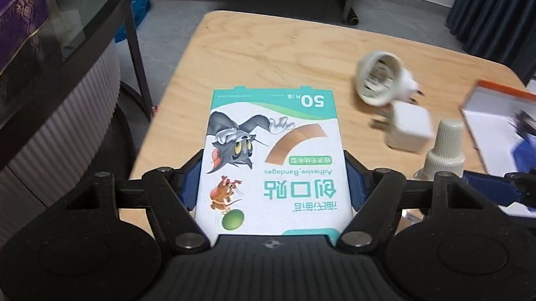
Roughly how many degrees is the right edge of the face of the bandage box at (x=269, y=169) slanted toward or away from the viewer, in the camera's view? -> 0 degrees
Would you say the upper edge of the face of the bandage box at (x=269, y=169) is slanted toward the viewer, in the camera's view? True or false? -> false
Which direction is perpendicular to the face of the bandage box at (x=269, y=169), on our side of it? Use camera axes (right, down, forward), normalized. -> [-0.01, -0.51, -0.86]
